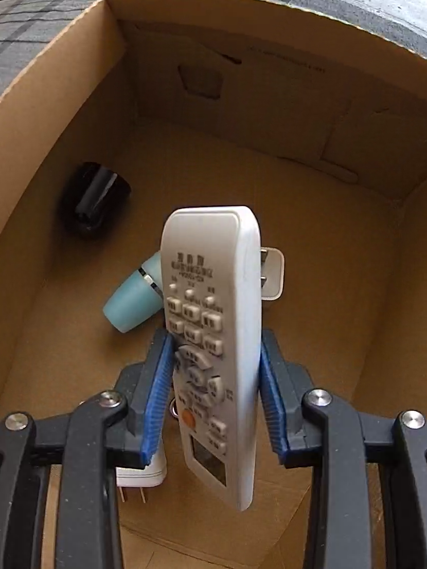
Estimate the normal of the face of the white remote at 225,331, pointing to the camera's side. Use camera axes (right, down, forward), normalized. [-0.74, 0.17, -0.65]
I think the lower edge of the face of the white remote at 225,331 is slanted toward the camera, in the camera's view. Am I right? No
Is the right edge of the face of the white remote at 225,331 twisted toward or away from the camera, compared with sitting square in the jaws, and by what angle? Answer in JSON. {"direction": "toward", "degrees": 48}
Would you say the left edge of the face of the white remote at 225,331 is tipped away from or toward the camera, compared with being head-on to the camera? Away
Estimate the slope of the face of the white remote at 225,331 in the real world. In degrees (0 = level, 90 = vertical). 49°
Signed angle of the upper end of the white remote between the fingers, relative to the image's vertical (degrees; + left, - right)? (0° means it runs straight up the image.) 3
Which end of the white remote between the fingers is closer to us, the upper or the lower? Upper
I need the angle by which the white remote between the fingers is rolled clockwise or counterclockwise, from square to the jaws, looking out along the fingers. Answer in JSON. {"direction": "counterclockwise", "degrees": 3}
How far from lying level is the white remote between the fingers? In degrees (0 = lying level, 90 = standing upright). 22°
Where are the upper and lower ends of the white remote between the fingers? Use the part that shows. 207,207 and 223,511
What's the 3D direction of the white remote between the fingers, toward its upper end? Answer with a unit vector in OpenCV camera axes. [-0.05, -0.98, -0.21]
